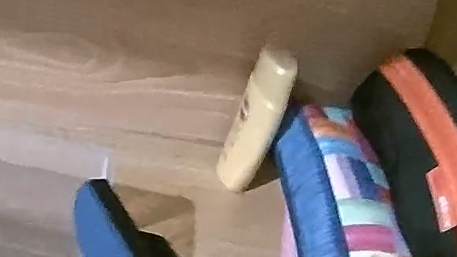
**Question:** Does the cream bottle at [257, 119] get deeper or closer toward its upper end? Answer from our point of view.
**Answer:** Closer.

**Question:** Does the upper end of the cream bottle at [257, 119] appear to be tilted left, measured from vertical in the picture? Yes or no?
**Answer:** No.

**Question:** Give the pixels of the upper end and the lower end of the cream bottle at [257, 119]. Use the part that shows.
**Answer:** [282, 49] and [227, 188]

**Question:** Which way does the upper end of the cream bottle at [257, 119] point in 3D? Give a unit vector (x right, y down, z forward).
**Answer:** (0.31, -0.78, -0.55)

